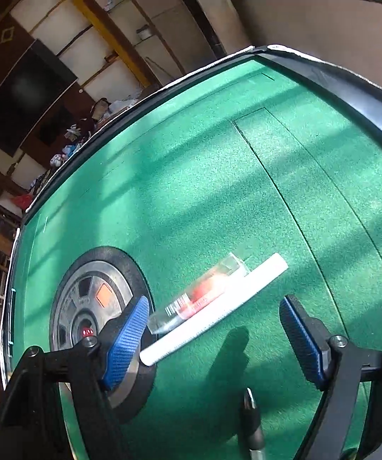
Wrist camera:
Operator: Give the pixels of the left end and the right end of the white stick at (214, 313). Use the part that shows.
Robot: (142, 362) and (283, 258)
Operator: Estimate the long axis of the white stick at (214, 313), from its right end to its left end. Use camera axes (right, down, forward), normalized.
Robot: (-0.76, 0.64, 0.10)
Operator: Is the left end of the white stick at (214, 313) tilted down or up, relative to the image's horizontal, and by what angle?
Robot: down by 36°
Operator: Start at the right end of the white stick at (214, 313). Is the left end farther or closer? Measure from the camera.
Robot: farther
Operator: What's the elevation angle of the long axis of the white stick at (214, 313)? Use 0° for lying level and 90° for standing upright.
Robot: 1°
